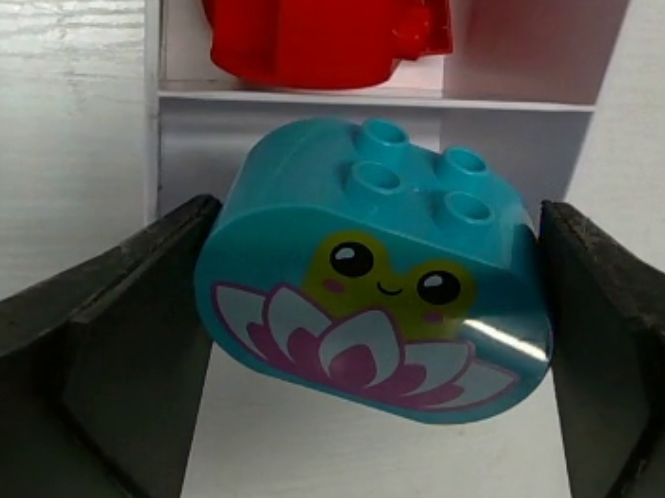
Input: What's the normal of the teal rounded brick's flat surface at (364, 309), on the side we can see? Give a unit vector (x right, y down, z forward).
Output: x=-0.14, y=0.55, z=-0.83
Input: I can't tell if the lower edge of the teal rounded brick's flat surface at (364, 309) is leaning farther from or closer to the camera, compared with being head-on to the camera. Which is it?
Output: farther
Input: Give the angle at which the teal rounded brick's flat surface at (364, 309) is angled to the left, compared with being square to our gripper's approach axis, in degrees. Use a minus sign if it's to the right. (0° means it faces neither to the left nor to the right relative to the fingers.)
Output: 2
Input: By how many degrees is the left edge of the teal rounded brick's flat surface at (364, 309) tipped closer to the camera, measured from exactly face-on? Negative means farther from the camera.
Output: -7
